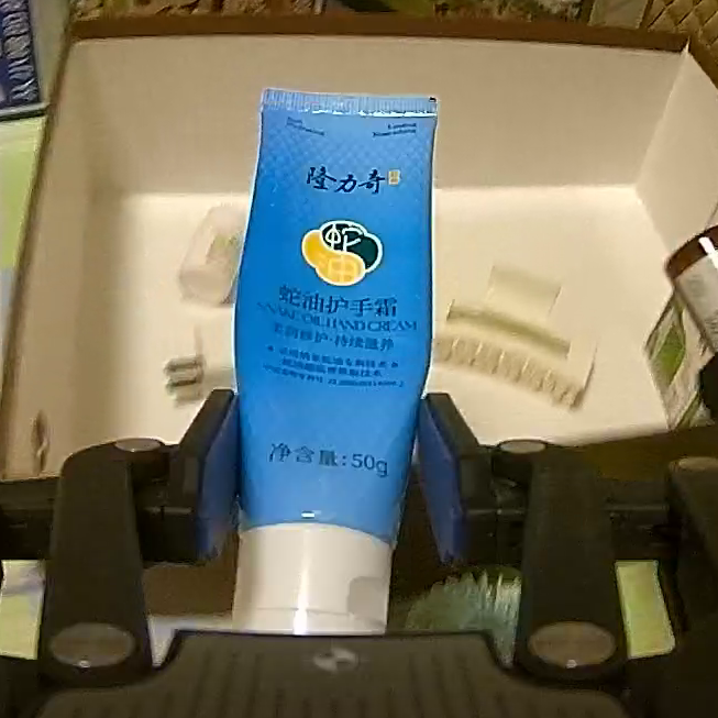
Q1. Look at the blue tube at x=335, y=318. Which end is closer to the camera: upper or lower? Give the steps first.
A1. Ends: upper x=358, y=91; lower x=311, y=544
Axis, lower to upper (right, down, forward): [0.07, -0.85, 0.53]
Result: the lower end

